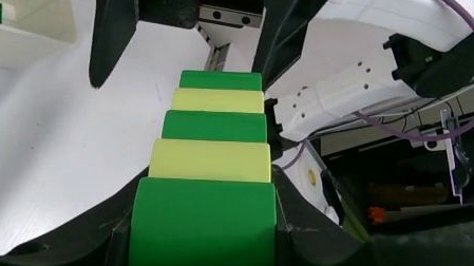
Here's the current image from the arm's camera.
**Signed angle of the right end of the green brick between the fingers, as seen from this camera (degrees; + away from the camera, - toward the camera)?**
-6

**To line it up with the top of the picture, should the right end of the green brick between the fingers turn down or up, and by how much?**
Turn it 3 degrees up

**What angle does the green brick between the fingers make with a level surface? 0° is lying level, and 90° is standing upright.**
57 degrees

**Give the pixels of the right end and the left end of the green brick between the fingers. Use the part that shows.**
(267,128) and (162,124)

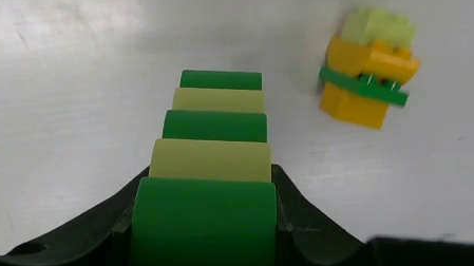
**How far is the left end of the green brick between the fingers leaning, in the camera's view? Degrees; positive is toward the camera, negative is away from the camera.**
3

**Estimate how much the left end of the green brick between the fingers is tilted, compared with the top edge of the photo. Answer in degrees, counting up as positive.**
3

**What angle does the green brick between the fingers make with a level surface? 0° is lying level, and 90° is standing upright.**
5 degrees

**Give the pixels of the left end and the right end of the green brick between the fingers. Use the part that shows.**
(162,123) and (267,128)

